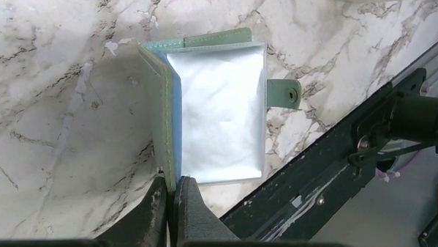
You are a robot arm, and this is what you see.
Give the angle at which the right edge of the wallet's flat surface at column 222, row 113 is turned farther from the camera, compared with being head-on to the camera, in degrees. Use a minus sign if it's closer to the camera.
22
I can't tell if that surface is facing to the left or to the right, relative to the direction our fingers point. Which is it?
to the right
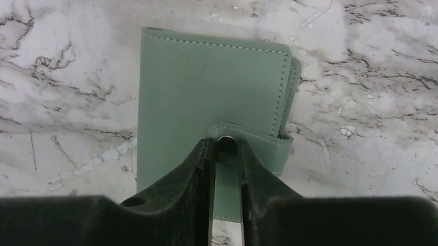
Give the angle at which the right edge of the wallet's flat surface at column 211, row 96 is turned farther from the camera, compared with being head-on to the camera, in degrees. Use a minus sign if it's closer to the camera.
-12
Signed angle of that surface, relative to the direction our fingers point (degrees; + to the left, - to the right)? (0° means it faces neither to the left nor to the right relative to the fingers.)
8
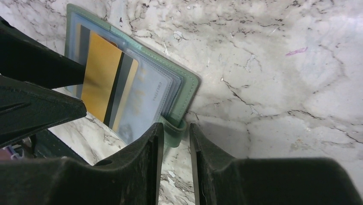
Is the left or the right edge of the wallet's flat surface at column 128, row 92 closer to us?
the right edge
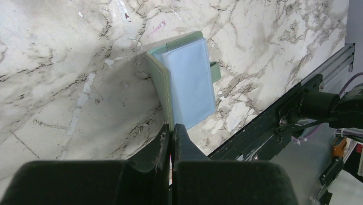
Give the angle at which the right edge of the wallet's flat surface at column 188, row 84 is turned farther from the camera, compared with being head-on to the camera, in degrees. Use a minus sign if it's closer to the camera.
38
